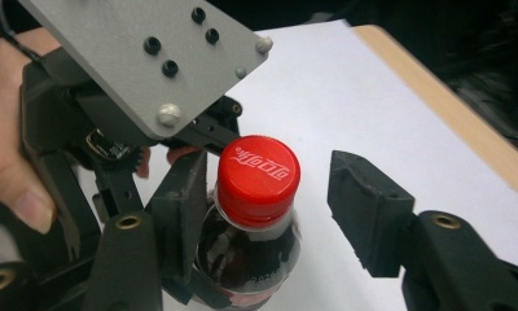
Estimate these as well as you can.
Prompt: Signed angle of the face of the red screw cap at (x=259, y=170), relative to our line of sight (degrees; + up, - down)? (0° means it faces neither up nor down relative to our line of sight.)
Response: 32

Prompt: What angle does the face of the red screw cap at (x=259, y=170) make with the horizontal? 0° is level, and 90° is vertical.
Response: 1°

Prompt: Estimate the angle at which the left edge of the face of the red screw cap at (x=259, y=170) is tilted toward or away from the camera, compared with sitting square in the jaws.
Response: toward the camera by 5°

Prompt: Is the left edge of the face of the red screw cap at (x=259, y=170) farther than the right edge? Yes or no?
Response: no

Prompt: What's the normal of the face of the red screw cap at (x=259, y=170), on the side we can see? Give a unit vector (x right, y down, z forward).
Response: [0.15, -0.57, -0.81]

